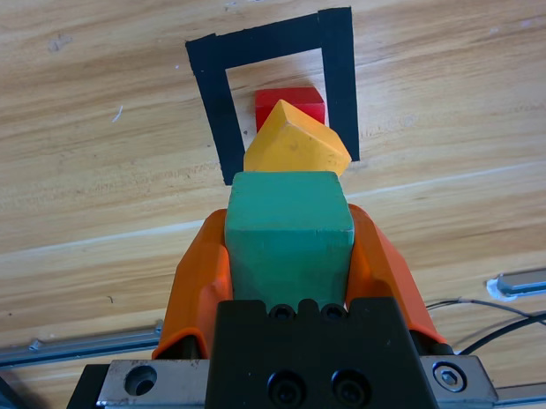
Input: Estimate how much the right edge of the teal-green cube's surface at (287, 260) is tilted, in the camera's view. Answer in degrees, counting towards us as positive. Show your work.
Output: Normal (right, down, forward): (0.00, 0.48, -0.88)
Result: -3
